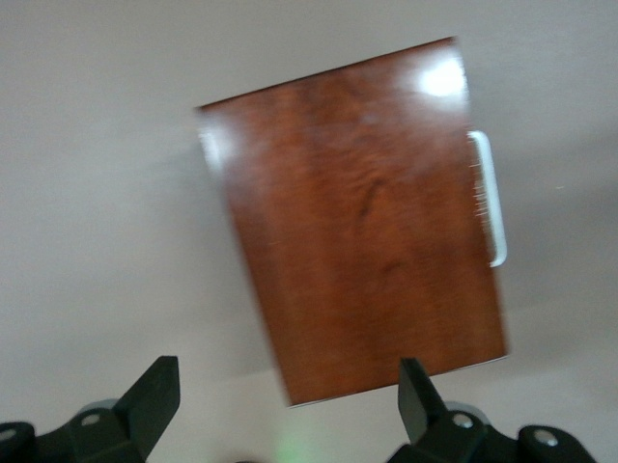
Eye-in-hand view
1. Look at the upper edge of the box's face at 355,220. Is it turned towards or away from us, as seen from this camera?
Towards
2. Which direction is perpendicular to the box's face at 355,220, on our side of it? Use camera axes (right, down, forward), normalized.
(-0.02, 0.18, -0.98)
